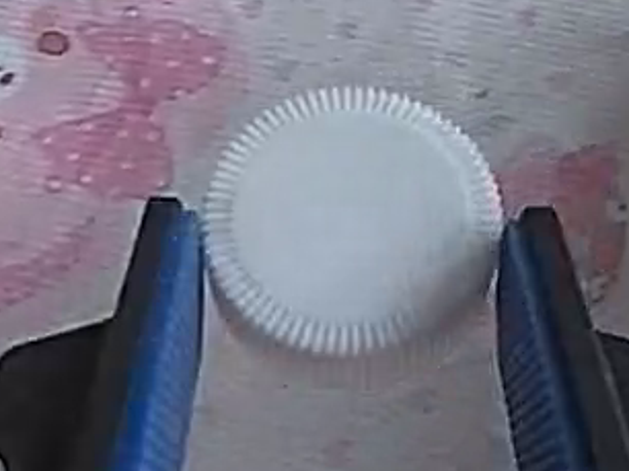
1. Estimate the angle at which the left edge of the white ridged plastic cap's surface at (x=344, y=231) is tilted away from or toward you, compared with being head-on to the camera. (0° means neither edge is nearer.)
2 degrees away
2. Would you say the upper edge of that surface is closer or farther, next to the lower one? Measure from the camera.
farther
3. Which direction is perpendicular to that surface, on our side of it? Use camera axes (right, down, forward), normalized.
x=-0.06, y=-0.32, z=-0.95
